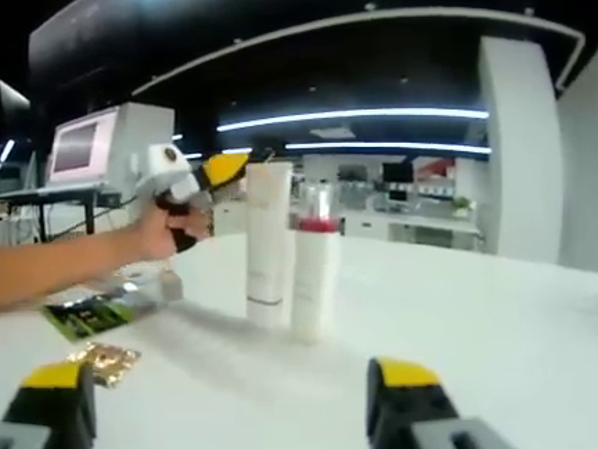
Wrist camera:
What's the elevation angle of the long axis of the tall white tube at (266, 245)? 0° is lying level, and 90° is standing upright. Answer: 86°.
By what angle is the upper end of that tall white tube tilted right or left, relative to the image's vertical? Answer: 1° right.
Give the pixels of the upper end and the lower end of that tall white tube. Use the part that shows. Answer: (267, 162) and (263, 327)
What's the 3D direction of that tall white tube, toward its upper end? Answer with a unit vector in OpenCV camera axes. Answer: x=0.03, y=-1.00, z=-0.05
